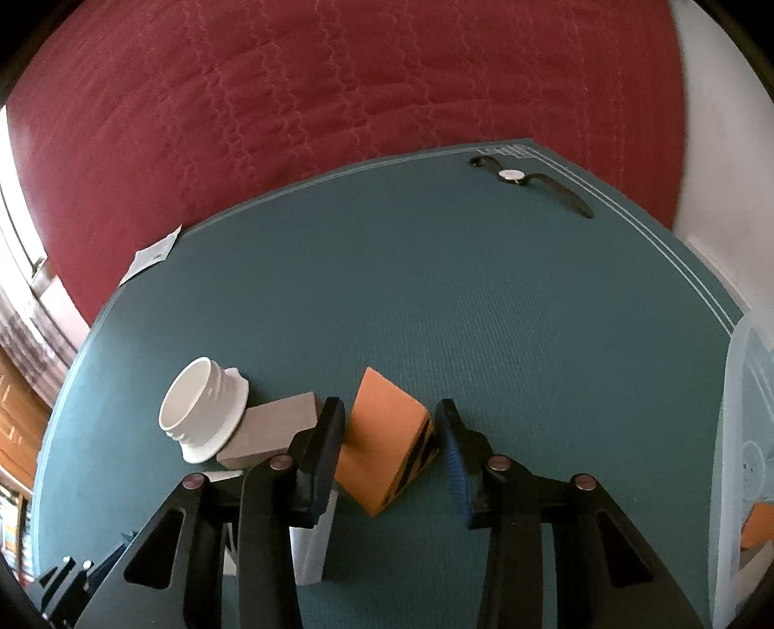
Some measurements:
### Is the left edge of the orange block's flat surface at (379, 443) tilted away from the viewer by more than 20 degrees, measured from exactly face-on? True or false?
true

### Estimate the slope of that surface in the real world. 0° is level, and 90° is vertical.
40 degrees

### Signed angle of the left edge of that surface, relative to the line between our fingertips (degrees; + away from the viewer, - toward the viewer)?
35

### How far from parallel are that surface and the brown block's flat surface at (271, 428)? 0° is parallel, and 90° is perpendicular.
39 degrees

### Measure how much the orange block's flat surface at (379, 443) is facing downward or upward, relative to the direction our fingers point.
21 degrees upward

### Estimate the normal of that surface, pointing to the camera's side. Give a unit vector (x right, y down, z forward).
[-0.58, -0.12, -0.81]

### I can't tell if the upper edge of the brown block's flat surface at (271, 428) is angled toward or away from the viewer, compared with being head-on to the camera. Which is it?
away from the viewer

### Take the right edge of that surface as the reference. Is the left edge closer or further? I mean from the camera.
further

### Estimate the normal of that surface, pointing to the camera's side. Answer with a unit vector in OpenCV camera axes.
[-0.21, -0.67, -0.71]

